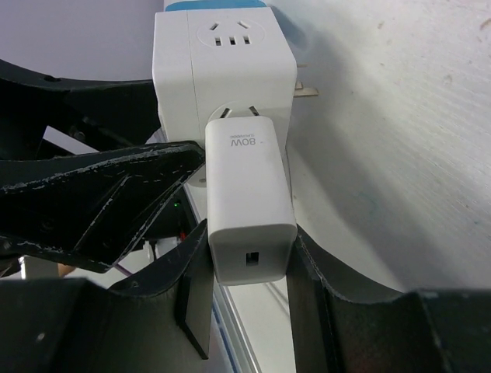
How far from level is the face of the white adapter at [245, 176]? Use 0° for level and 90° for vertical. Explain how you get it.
Normal (right, down, forward): (-0.01, -0.57, -0.82)
Up: (-0.91, 0.09, -0.40)
Result: 73°
